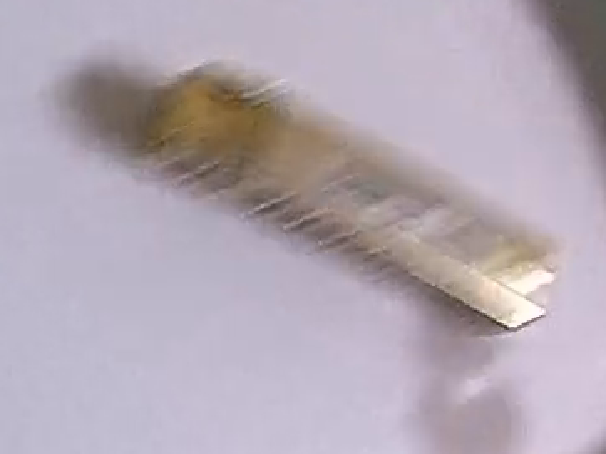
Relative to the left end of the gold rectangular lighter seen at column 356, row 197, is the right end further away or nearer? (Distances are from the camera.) Further away.
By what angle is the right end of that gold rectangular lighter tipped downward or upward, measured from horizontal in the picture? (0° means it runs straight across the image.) 28 degrees down.
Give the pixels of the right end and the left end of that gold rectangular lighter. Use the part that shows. column 547, row 303 and column 157, row 99
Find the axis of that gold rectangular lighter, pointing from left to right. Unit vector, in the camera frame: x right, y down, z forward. (0.88, 0.41, 0.25)
